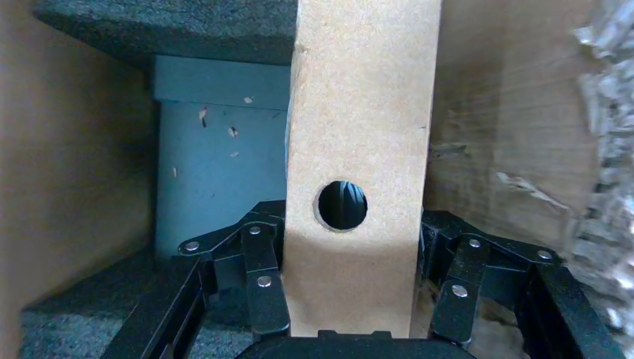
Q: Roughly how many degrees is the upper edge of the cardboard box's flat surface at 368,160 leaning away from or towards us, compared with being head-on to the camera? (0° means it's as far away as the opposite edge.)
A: Towards by 2°
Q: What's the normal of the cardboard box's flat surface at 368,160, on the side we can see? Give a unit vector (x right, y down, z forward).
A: (-0.06, 0.10, -0.99)
